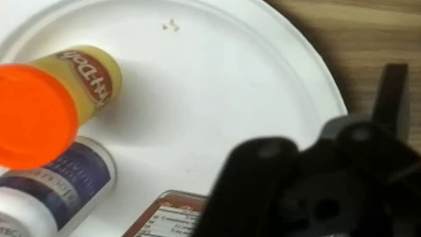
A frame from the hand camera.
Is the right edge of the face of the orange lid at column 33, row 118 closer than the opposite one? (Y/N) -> Y
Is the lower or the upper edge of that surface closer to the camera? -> Upper.
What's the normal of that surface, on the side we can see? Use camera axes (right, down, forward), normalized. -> (-0.37, 0.44, -0.82)
